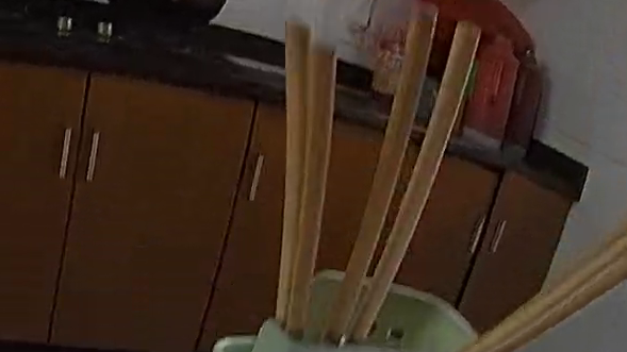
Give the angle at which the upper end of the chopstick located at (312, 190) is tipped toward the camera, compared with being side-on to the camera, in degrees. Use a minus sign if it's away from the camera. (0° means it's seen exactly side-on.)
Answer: 39
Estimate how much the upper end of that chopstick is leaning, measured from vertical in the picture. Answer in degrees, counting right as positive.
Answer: 5
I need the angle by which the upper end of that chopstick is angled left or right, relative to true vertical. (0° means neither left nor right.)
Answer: 10 degrees left
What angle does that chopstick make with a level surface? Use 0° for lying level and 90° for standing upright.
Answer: 62 degrees
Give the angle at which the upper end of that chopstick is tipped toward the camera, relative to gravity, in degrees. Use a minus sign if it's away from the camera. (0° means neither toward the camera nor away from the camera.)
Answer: 27
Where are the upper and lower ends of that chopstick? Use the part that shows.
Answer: (319, 44) and (293, 336)
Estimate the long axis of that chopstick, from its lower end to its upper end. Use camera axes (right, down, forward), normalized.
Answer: [0.10, -0.80, -0.59]
